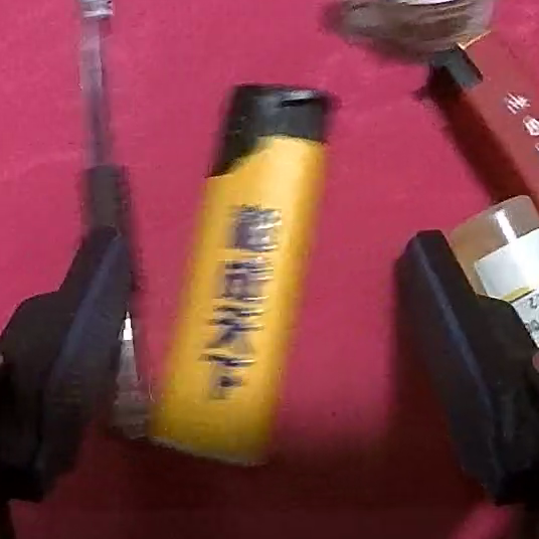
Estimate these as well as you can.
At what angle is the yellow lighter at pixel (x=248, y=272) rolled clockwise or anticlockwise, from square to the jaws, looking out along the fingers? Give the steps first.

Ends: upper (x=286, y=84); lower (x=209, y=457)
Axis, lower to upper (right, down, forward): [0.19, -0.97, 0.13]
Fingers: [-0.02, -0.52, 0.85]
Result: 14 degrees clockwise

